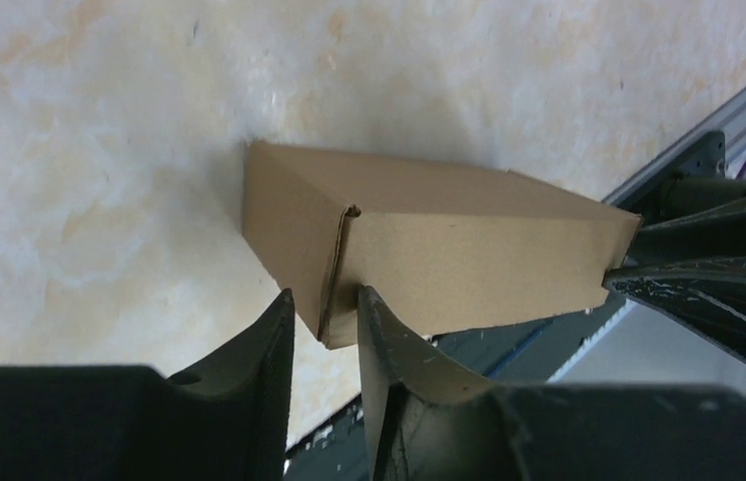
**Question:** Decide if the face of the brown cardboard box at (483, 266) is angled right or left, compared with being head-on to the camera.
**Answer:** right

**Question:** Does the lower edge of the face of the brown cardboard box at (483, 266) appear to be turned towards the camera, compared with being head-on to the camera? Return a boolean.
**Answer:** false

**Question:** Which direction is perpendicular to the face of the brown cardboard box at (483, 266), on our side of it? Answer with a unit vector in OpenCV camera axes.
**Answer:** [0.54, 0.34, -0.77]

